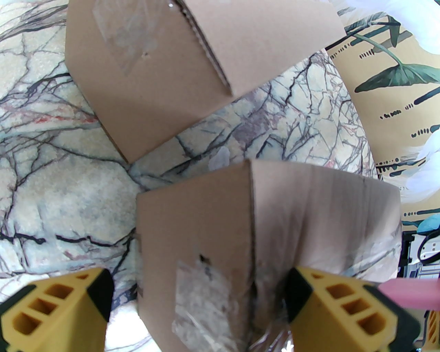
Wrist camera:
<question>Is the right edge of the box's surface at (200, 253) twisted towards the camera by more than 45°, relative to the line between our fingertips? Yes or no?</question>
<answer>Yes.</answer>
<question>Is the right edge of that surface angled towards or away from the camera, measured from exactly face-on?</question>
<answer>Towards.</answer>
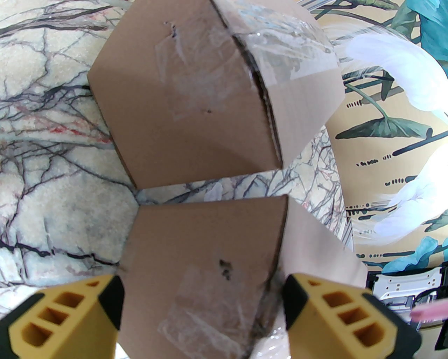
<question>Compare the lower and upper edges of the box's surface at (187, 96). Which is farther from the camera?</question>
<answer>Lower.</answer>
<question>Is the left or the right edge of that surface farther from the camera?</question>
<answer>Left.</answer>
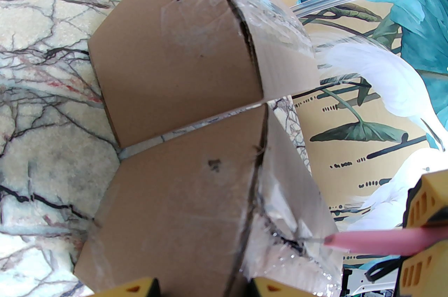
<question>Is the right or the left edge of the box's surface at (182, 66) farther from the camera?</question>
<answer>Left.</answer>
